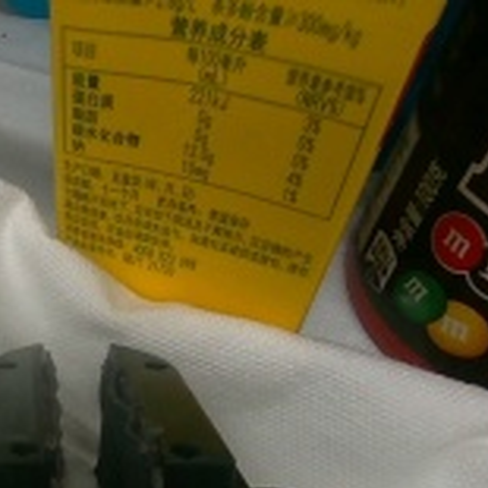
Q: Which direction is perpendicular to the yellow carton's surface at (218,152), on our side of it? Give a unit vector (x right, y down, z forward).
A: x=-0.21, y=0.59, z=-0.78
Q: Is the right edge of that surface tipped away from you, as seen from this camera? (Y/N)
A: N
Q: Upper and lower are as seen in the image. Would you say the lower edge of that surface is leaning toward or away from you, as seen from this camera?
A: away
